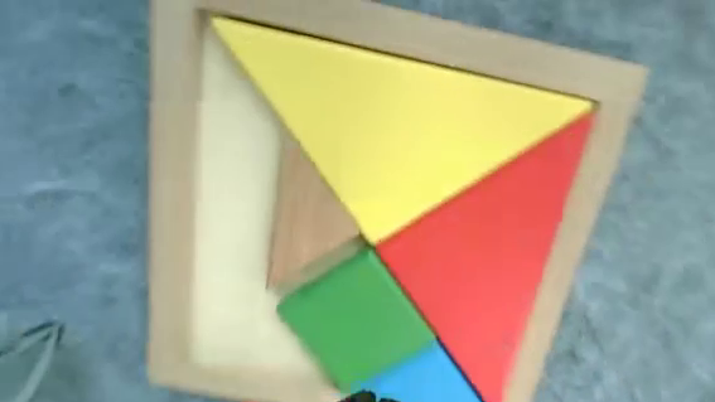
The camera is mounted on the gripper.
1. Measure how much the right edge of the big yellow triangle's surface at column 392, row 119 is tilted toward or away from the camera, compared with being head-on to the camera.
3° toward the camera
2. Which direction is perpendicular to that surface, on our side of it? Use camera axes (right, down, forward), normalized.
x=-0.11, y=0.26, z=-0.96
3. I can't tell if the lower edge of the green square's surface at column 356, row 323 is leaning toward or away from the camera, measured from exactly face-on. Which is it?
away from the camera
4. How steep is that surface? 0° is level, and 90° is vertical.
0°
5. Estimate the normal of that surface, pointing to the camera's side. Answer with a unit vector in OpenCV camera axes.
x=-0.11, y=0.25, z=-0.96
